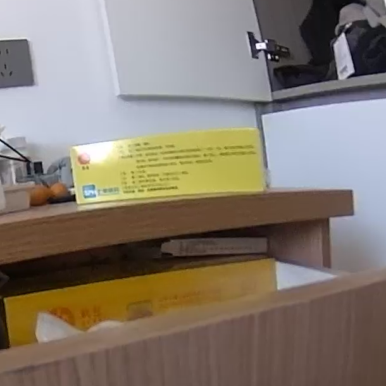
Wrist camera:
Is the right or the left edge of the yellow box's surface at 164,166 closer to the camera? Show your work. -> Normal (right, down, forward): [-0.11, 0.04, -0.99]
Result: right
